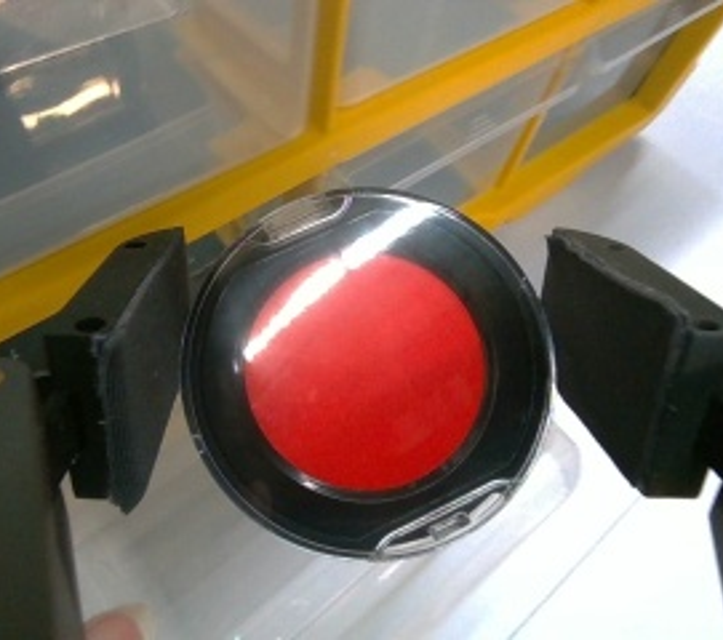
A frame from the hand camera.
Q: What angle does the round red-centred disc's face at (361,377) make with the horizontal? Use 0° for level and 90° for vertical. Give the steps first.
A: Normal (right, down, forward): x=0.09, y=-0.20, z=-0.97
Up: x=0.15, y=-0.50, z=-0.85
Result: 19 degrees
